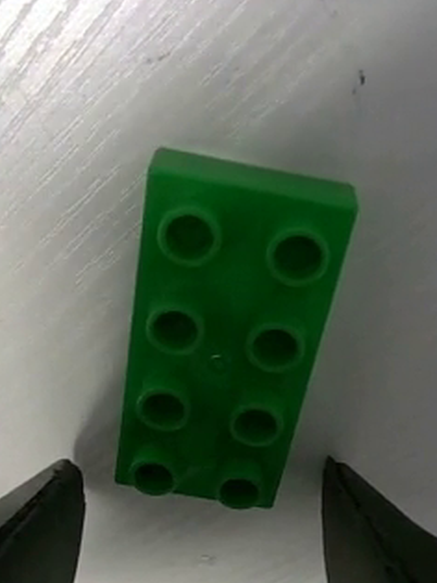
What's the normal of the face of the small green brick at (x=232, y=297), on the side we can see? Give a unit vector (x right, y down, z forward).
x=-0.07, y=0.43, z=-0.90
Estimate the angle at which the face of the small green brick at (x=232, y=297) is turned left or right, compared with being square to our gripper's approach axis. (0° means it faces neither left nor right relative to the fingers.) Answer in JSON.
{"direction": "left", "degrees": 3}
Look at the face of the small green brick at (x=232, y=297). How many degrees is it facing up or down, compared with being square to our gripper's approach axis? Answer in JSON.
{"direction": "up", "degrees": 17}
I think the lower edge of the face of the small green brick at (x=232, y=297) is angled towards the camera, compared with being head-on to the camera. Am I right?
Nope
